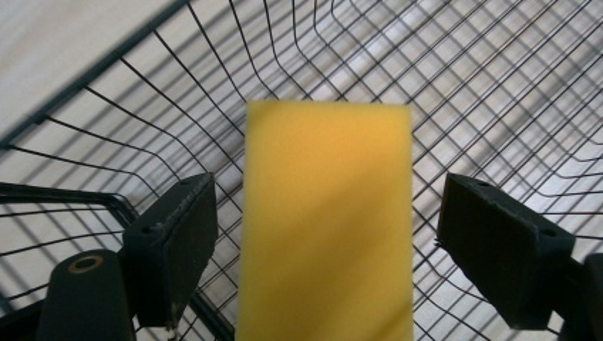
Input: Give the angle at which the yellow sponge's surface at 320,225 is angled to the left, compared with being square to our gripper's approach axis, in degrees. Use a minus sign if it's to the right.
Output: -1
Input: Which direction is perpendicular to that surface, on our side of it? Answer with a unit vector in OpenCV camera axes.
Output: (0.02, -0.16, -0.99)
